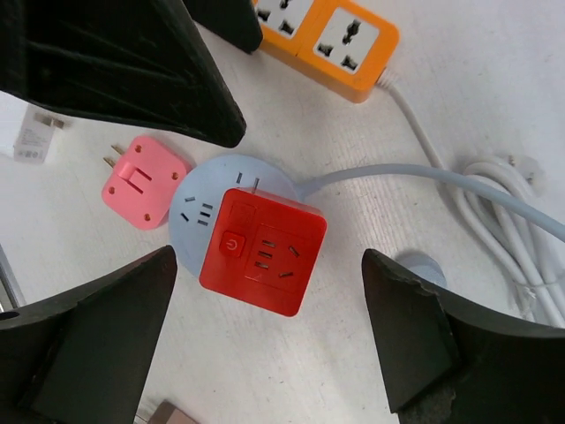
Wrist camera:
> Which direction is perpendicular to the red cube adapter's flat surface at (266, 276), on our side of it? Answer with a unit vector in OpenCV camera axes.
x=-0.09, y=0.08, z=-0.99
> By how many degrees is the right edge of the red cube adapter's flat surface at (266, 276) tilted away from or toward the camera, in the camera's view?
toward by 8 degrees
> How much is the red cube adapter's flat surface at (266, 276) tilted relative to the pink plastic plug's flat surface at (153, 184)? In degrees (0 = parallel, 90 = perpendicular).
1 degree
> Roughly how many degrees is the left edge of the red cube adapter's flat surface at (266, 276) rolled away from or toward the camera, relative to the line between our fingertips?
away by 5 degrees
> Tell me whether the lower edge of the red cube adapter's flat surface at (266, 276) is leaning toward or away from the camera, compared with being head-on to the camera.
away
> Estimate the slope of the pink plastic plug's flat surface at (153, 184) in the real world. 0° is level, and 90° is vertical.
0 degrees
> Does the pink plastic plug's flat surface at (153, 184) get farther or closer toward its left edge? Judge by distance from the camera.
farther
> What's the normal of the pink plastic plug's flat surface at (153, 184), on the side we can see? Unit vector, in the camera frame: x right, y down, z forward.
x=-0.11, y=0.07, z=-0.99
